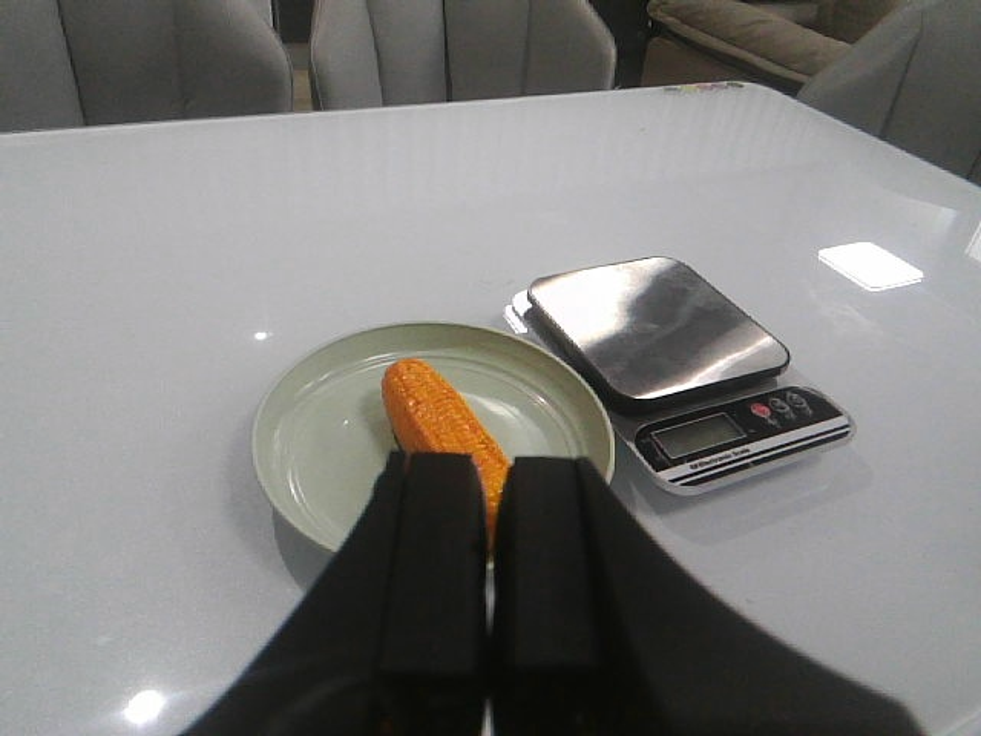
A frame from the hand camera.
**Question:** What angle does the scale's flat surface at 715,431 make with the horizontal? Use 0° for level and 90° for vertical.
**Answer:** 7°.

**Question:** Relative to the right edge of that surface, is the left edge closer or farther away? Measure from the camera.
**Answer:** Closer.

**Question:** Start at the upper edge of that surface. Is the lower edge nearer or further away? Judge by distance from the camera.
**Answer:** Nearer.

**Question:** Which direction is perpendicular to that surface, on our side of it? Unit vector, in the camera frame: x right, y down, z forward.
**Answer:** (0.14, -0.71, -0.69)

